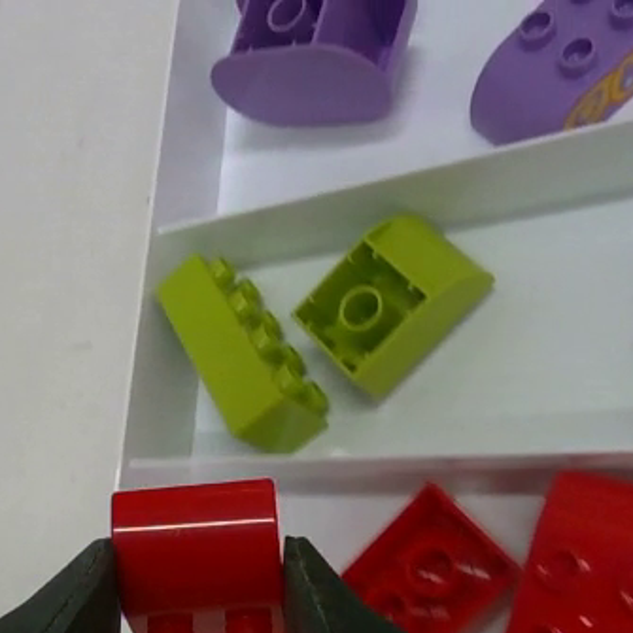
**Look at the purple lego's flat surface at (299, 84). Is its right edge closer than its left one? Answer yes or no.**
Yes

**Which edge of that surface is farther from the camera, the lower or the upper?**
The lower edge

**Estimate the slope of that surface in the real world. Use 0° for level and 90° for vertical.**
89 degrees

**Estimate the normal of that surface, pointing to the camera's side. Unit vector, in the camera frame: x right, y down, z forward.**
(-0.26, 0.93, -0.26)

